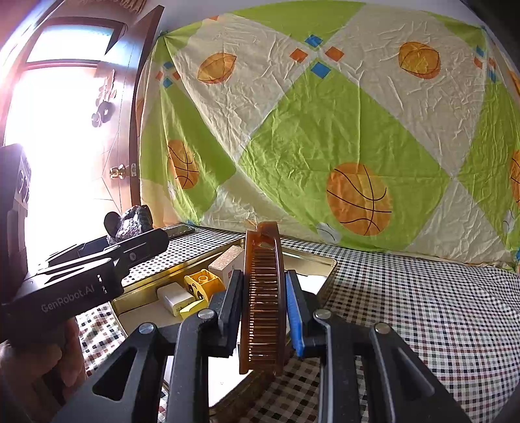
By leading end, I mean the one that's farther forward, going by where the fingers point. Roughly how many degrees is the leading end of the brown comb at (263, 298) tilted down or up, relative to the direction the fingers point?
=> 40° up.
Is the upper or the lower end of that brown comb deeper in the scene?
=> The upper end.
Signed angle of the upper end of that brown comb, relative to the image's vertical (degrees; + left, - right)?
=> -1
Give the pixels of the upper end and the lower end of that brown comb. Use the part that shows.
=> (264, 221) and (261, 374)
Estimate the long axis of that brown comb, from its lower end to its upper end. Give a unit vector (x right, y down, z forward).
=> [0.03, -0.78, 0.63]
